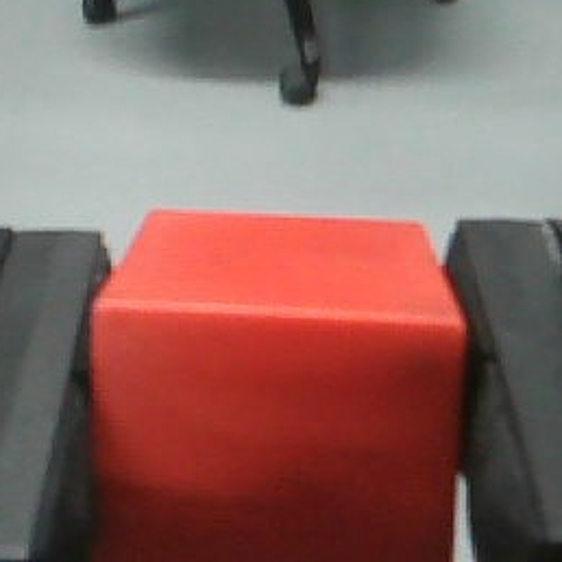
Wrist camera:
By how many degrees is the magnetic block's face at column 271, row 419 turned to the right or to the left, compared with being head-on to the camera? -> 2 deg to the right
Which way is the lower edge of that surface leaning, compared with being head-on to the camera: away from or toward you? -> away from me
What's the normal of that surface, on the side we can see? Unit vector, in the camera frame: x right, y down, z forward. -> [0.04, 0.50, -0.87]
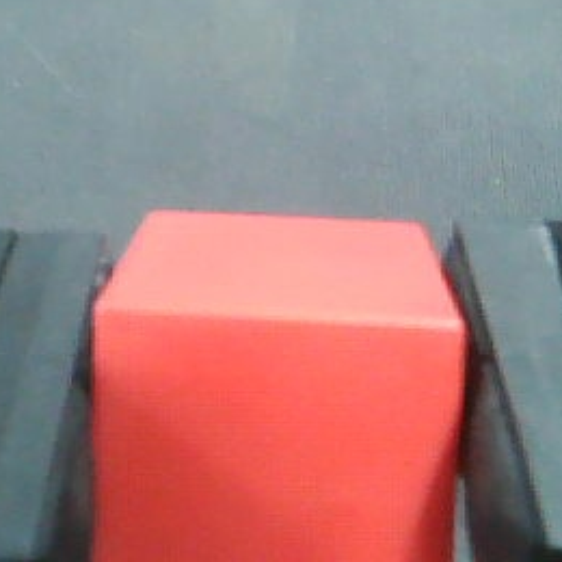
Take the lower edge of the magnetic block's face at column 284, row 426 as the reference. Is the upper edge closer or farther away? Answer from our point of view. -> closer
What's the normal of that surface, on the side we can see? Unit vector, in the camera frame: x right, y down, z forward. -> [0.00, 0.39, -0.92]
